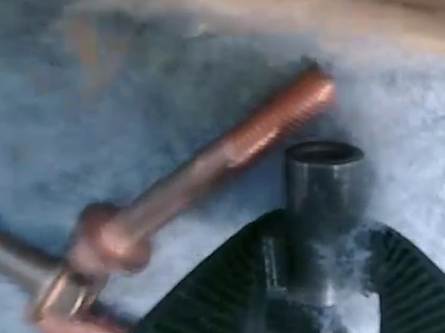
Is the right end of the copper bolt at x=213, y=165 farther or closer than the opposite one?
Closer.

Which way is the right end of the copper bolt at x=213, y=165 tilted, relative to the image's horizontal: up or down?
Up.

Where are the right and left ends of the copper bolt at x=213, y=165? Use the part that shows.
x=330, y=78 and x=75, y=268

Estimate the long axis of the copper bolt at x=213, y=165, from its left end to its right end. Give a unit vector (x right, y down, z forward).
x=0.74, y=-0.57, z=-0.36

